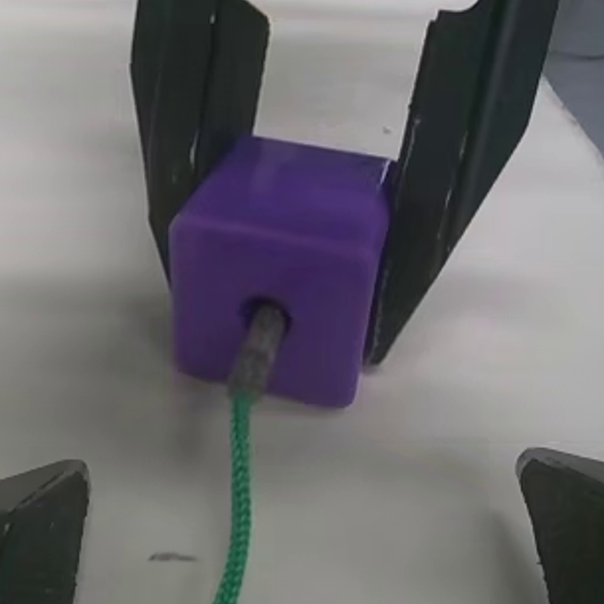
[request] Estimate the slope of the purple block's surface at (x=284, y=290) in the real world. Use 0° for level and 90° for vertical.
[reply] 87 degrees
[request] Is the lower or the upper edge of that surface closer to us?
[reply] Upper
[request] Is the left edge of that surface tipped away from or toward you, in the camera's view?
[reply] Away
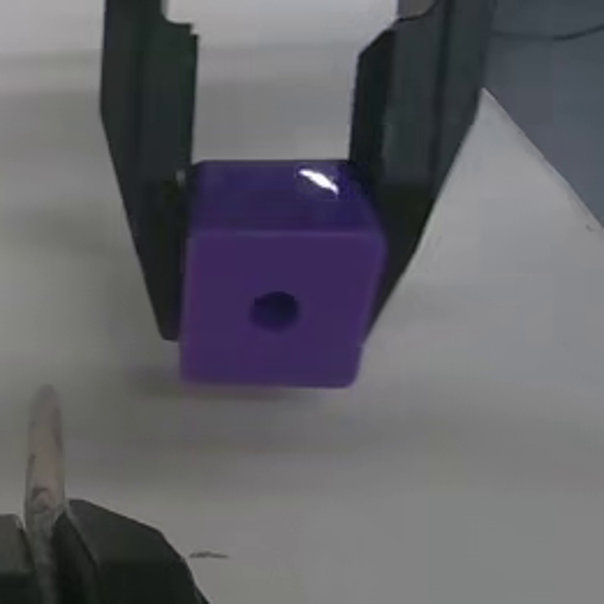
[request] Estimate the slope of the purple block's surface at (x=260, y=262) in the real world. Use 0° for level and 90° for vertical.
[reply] 82 degrees
